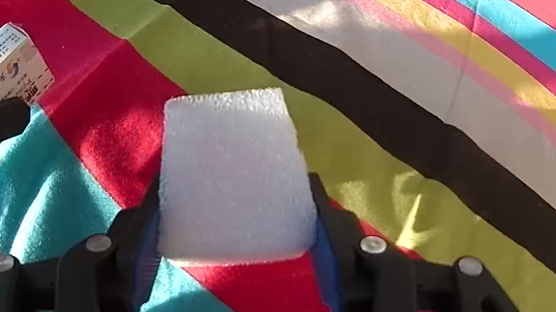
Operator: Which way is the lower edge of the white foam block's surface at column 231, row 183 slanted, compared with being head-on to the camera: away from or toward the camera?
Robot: Toward the camera.
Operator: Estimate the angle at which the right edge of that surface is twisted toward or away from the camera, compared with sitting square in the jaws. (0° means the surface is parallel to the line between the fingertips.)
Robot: Toward the camera by 5 degrees.
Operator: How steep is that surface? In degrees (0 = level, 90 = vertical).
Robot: 9 degrees.
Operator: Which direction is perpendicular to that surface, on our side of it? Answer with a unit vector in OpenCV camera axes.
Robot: (0.02, -0.44, -0.90)
